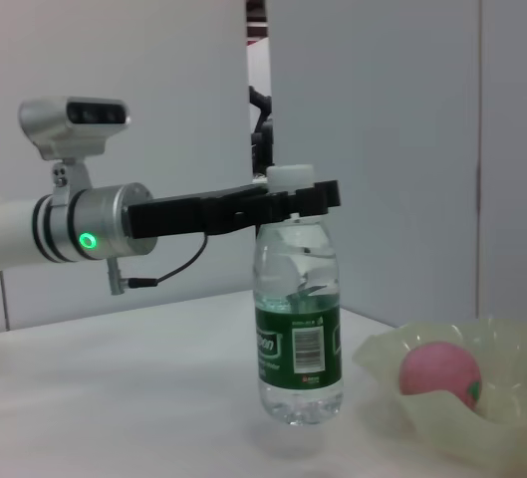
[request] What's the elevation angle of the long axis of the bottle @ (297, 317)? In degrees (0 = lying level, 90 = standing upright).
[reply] 86 deg
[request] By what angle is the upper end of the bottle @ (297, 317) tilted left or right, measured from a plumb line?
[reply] left by 1 deg
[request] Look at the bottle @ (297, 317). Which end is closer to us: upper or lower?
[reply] upper
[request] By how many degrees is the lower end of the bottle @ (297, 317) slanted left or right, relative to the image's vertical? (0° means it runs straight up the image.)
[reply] right by 3 deg
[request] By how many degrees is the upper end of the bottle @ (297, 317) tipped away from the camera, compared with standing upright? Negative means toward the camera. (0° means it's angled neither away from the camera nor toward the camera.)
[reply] 4
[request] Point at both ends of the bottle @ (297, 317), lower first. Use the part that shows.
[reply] (303, 424) and (292, 215)
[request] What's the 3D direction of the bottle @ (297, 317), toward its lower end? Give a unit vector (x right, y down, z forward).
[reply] (0.05, 0.99, 0.09)
